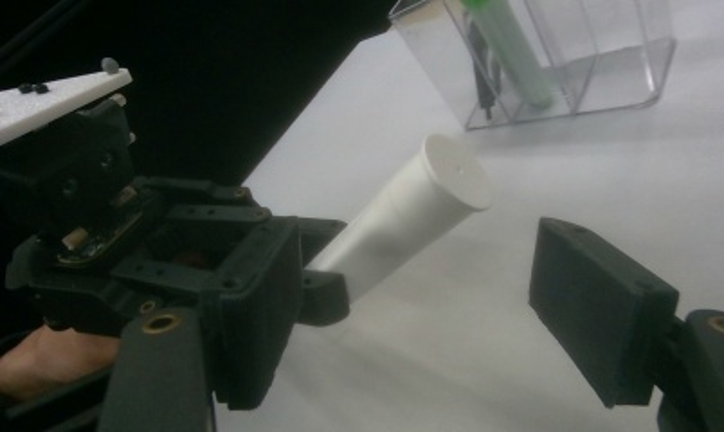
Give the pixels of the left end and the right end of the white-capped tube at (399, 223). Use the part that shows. (326, 287) and (474, 158)
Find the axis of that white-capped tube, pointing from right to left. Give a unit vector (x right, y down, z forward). [-0.54, 0.53, 0.65]
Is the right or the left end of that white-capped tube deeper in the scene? The left end.
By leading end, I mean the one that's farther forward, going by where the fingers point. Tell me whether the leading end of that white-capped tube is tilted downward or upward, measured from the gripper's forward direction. Downward.
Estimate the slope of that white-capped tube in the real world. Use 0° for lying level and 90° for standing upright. 20°.
